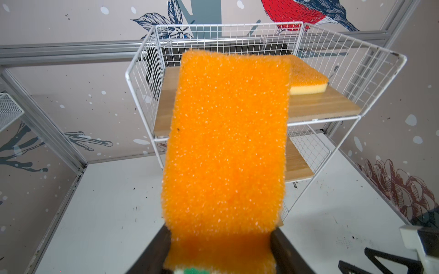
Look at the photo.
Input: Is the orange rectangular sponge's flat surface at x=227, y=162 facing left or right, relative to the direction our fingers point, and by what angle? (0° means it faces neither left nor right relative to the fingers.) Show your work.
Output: Normal (right, down, forward): [0.01, -0.13, -0.99]
Fingers: [-0.02, -0.47, 0.88]
Result: 0 deg.
